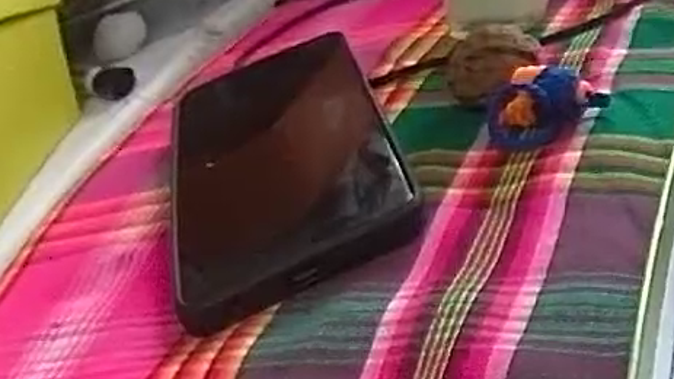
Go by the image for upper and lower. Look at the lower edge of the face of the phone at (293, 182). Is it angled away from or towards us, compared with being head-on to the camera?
Towards us
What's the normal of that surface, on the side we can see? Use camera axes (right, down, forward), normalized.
x=-0.27, y=-0.83, z=-0.49
